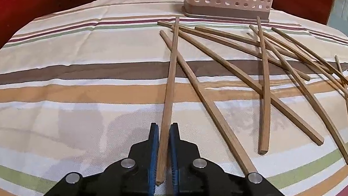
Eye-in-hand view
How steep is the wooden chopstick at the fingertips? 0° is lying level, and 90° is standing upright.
1 deg
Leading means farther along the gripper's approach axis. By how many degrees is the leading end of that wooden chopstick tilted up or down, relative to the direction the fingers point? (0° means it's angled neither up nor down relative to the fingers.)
27 deg up
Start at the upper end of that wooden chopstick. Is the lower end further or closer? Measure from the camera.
Closer
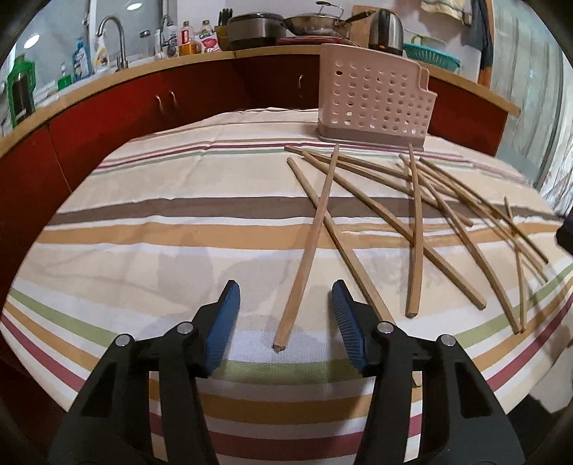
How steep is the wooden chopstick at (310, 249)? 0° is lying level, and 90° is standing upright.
1 deg
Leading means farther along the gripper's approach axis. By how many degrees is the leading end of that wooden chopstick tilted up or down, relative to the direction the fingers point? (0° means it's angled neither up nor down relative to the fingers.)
31 deg up
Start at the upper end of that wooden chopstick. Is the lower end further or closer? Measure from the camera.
Closer
